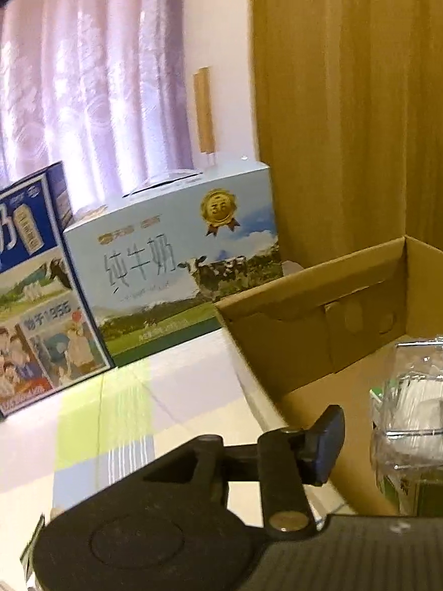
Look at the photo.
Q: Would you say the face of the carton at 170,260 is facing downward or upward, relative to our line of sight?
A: Down.
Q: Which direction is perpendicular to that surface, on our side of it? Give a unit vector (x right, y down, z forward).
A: [0.19, 0.39, -0.90]
